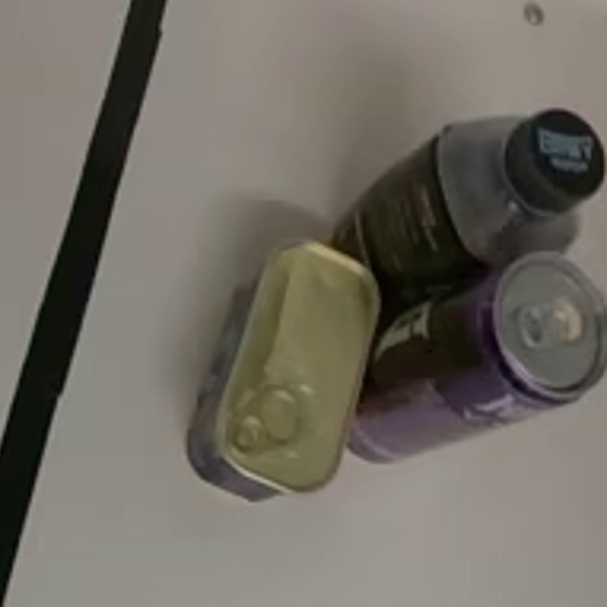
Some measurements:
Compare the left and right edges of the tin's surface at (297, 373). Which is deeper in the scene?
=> The right edge.
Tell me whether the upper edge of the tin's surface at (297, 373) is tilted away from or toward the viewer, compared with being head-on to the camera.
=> Away from the viewer.
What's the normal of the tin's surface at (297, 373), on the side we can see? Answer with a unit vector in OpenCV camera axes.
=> x=0.37, y=-0.20, z=-0.90
